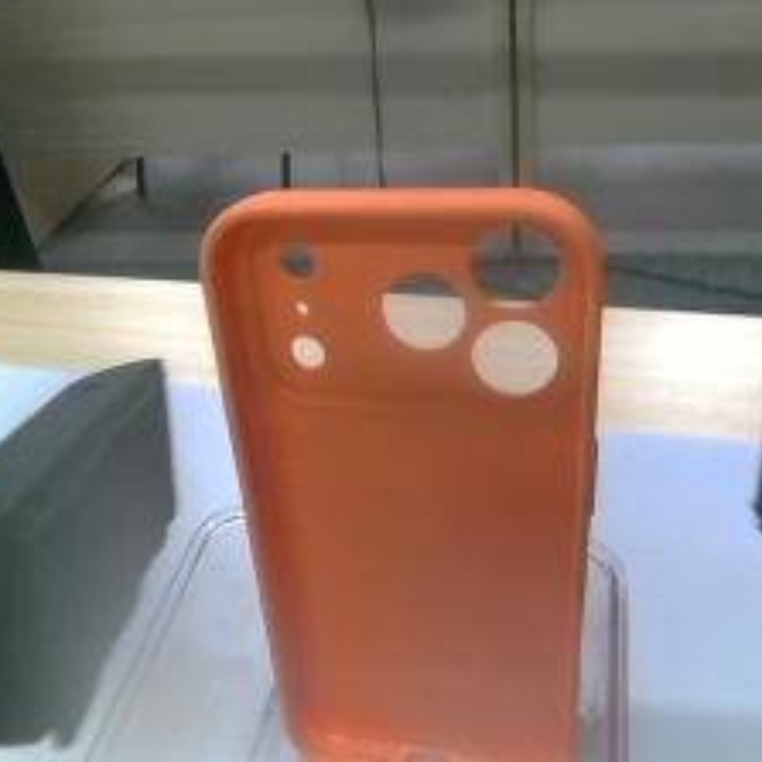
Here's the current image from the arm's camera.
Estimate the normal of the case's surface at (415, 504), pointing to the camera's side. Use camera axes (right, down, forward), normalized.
x=-0.21, y=0.44, z=-0.87
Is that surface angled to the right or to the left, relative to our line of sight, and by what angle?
to the left by 12 degrees
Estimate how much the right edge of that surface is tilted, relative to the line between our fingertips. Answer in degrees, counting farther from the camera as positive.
-11
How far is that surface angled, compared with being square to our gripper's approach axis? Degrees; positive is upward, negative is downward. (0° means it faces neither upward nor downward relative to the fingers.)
-7
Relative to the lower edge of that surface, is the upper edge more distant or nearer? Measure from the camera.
nearer
